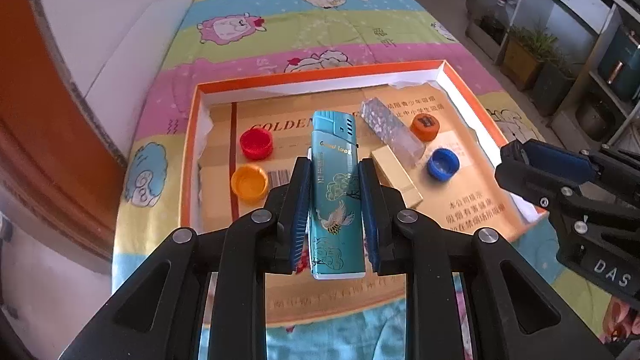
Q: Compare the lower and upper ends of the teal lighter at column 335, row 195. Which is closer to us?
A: lower
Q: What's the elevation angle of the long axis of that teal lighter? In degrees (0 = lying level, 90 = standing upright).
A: 11 degrees
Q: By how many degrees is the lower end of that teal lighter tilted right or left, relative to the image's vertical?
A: 0 degrees
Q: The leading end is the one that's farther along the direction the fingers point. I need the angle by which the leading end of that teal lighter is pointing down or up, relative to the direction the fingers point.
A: up by 39 degrees
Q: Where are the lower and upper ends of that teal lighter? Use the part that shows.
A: column 336, row 279 and column 335, row 110
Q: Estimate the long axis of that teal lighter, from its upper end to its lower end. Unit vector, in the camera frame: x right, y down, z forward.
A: (-0.02, 0.95, -0.31)
